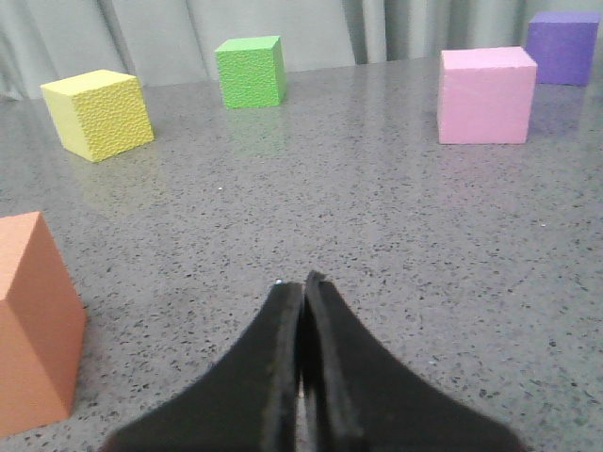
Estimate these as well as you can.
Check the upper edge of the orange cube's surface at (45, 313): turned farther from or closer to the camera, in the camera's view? Farther
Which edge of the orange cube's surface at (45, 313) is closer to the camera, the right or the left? Left
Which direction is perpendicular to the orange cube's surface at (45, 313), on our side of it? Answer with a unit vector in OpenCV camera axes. (0.95, -0.24, 0.18)
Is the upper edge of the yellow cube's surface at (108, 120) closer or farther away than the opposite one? Closer
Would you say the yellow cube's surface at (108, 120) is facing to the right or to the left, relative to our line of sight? Right
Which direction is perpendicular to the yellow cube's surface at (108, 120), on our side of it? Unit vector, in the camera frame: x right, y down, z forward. (0.73, 0.30, -0.61)
